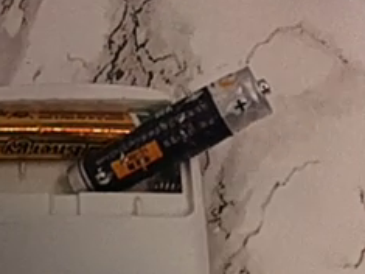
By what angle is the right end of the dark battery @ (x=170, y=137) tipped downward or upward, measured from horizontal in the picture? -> 29° up
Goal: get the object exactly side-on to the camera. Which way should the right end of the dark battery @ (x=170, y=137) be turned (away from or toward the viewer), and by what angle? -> turn it 5° away from the viewer
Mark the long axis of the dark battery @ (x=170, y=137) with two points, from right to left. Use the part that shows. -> (x=267, y=84) and (x=74, y=192)
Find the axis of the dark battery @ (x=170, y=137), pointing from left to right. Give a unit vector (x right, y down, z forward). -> [0.87, -0.49, -0.07]
